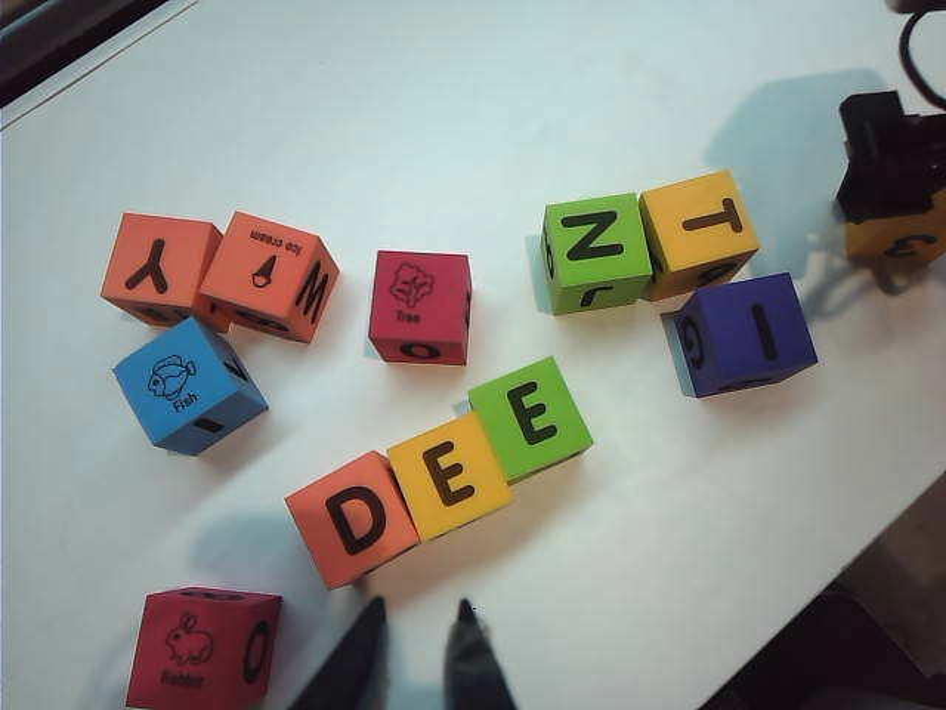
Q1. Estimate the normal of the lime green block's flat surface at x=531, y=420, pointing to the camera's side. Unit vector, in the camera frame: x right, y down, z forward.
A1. x=-0.03, y=-0.25, z=-0.97

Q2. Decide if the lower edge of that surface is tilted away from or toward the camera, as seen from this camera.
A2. toward

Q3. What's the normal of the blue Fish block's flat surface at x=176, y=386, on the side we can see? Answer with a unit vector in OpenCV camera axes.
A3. x=-0.04, y=-0.24, z=-0.97

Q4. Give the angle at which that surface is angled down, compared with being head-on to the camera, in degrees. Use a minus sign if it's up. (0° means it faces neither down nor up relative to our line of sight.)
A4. -13

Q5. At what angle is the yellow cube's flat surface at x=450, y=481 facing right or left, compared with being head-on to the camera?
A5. left by 4°

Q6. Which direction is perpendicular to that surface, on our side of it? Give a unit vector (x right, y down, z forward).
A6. x=-0.03, y=-0.26, z=-0.97

